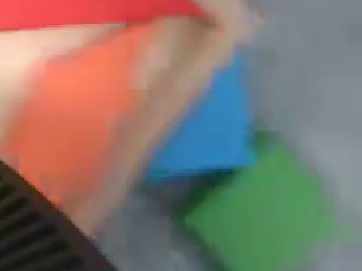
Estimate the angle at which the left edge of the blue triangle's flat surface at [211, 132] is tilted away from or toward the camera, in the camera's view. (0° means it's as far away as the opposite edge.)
Toward the camera by 33 degrees
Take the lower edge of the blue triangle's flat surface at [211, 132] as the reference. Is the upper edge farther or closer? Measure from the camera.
Closer
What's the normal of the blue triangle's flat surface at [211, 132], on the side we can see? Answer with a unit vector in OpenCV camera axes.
(0.51, 0.14, -0.85)
